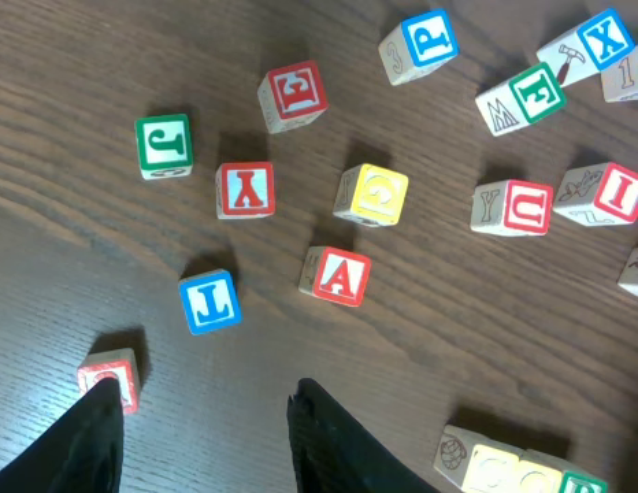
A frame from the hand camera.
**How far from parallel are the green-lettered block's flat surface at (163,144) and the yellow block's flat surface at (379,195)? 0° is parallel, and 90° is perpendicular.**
1°

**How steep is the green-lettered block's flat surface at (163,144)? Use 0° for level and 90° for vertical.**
1°

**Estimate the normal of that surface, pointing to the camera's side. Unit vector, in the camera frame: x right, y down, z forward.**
x=0.31, y=-0.01, z=-0.95

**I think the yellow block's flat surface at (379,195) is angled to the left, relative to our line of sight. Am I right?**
no

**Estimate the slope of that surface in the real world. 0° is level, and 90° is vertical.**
2°

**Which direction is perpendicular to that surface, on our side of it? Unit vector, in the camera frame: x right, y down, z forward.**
x=0.30, y=0.02, z=-0.95

